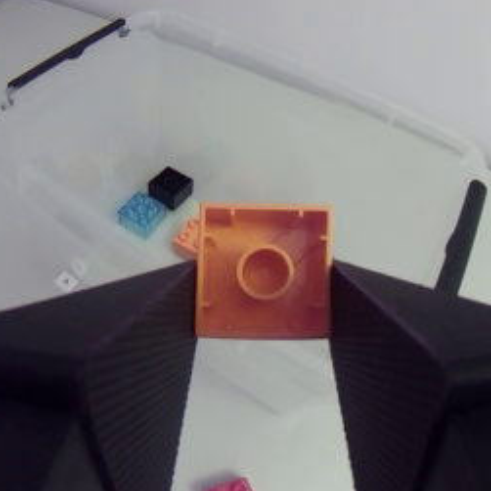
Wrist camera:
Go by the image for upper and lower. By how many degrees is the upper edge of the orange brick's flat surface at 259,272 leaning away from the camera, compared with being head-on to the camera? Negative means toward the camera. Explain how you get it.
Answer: Normal (right, down, forward): (-0.03, -0.11, -0.99)
Result: 3
